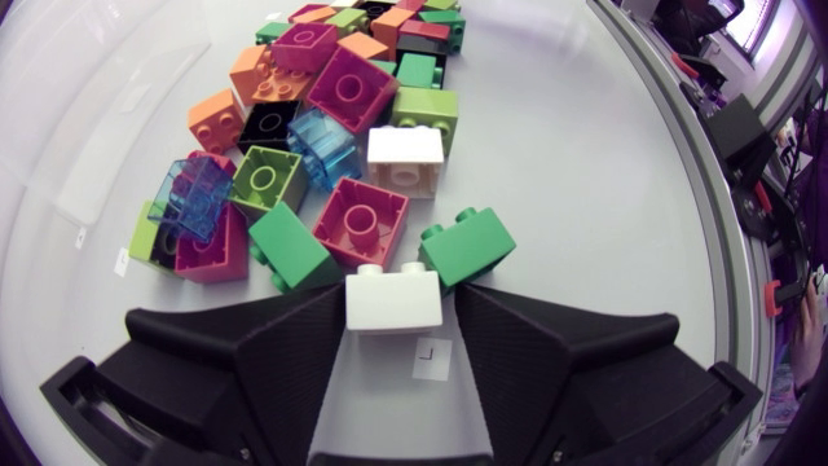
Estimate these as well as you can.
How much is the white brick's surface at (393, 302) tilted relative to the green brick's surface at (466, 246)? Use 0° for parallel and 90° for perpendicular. 2 deg
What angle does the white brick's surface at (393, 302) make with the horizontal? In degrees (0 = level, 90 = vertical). 4 deg
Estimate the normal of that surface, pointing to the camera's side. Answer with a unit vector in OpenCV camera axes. x=0.02, y=-0.33, z=-0.95
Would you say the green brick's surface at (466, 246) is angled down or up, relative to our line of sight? up
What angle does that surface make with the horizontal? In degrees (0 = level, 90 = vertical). 2 deg
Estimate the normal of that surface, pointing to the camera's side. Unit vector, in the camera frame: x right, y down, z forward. x=0.05, y=-0.35, z=-0.94
